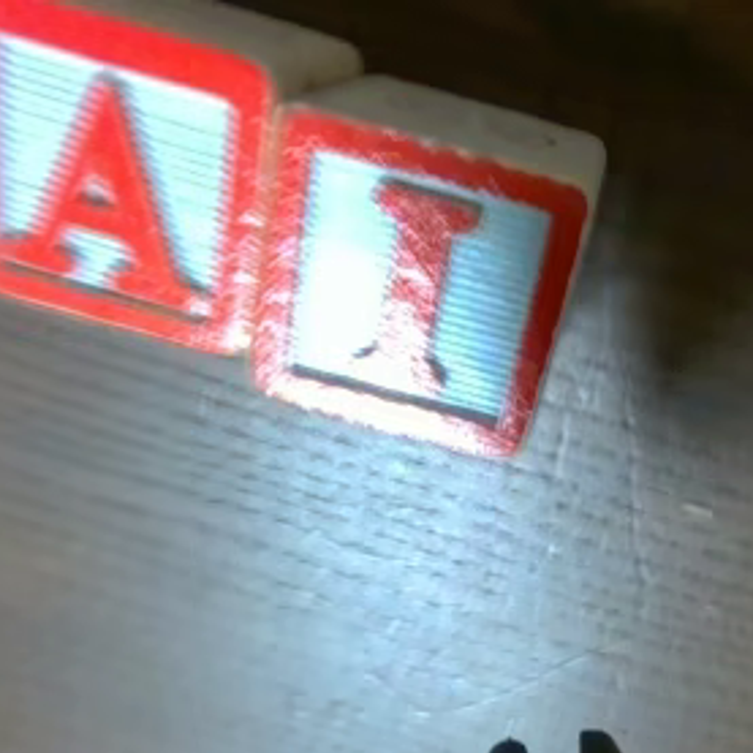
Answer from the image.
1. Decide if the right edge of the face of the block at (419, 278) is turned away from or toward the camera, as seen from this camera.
Toward.
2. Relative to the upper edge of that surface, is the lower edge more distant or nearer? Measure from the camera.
More distant.
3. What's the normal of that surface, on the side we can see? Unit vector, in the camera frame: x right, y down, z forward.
(-0.24, 0.38, -0.89)
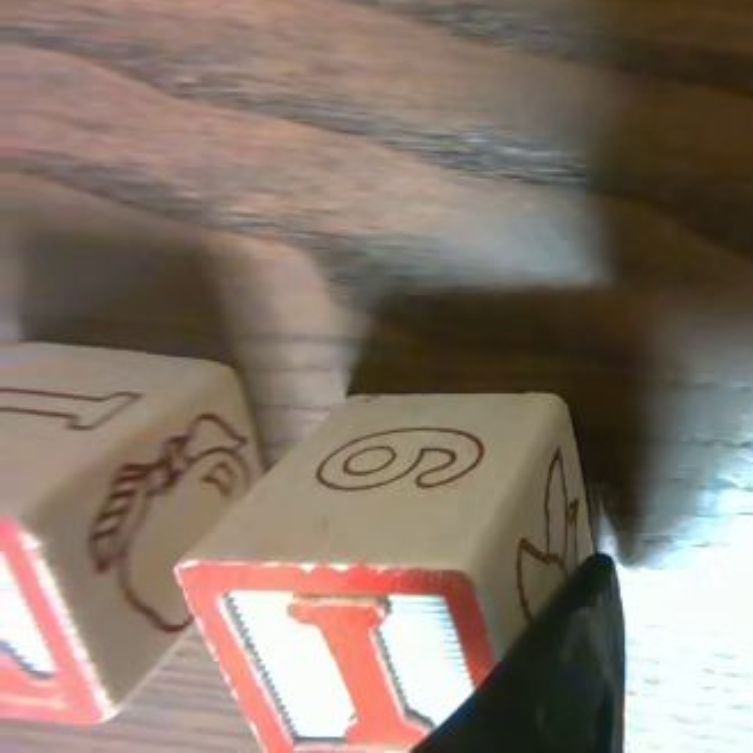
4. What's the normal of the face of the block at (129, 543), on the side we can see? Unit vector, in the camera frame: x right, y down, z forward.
(0.88, 0.06, -0.47)
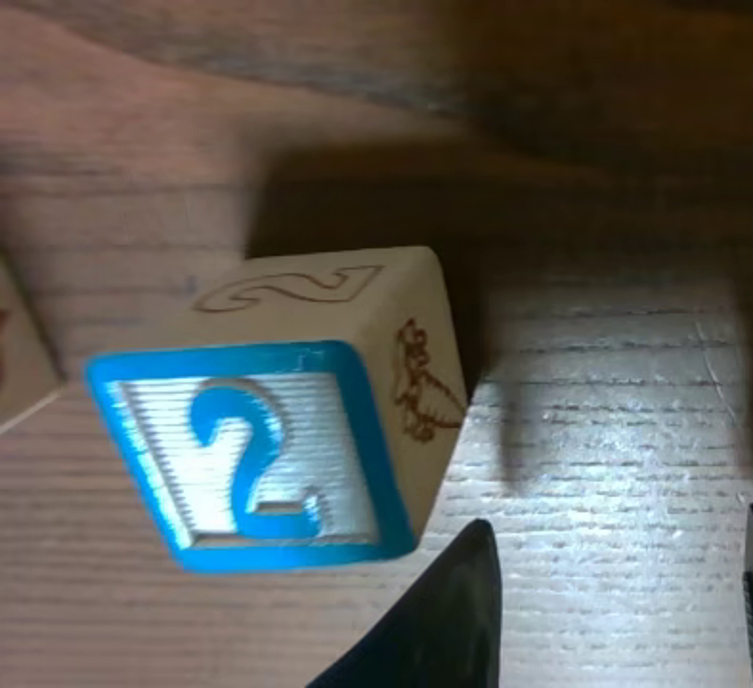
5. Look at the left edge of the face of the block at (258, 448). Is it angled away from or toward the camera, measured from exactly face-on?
Away.
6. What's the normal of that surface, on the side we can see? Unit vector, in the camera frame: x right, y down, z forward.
(-0.35, 0.37, -0.86)
